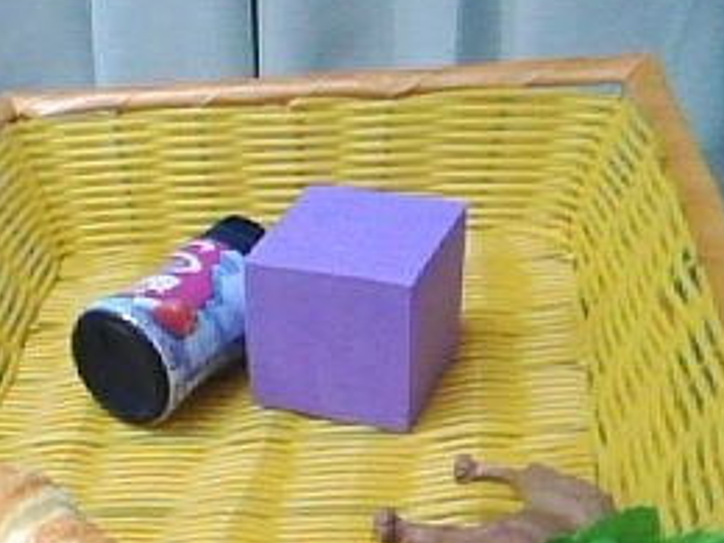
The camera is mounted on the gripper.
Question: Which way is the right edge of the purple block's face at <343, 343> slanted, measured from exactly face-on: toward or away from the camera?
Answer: toward the camera

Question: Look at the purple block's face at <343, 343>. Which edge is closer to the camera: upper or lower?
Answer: the upper edge

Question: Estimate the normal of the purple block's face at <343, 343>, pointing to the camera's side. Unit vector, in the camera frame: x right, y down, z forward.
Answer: x=-0.34, y=0.47, z=-0.81

